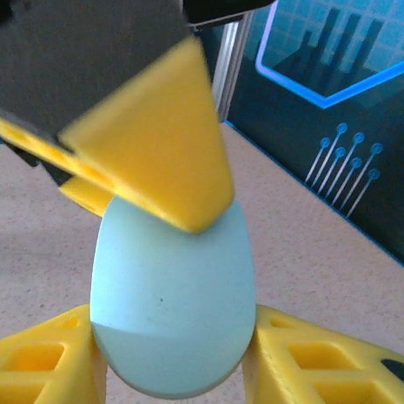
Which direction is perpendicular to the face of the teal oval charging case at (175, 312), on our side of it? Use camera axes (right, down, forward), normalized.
(0.08, -0.41, -0.91)
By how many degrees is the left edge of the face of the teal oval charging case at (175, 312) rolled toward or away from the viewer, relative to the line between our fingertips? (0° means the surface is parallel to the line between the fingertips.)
0°
